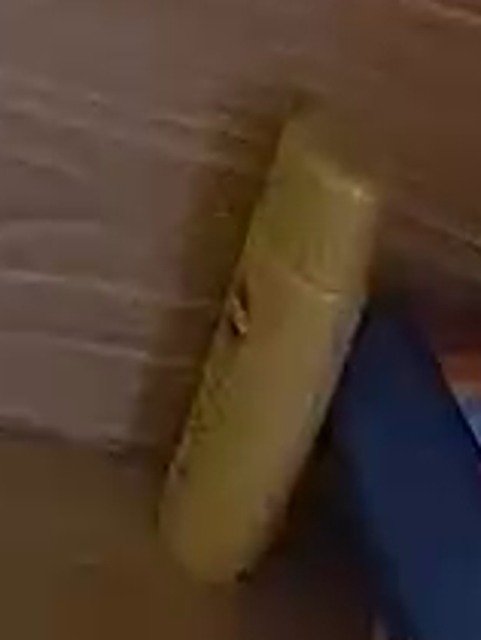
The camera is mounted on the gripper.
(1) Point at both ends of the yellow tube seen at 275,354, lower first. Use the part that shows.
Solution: 199,584 and 339,121
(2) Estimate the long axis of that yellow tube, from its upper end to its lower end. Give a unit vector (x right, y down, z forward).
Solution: [-0.28, 0.88, 0.39]
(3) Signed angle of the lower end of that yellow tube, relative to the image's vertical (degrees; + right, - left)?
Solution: -17
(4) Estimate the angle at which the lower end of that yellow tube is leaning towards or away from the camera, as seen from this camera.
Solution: away from the camera by 24 degrees
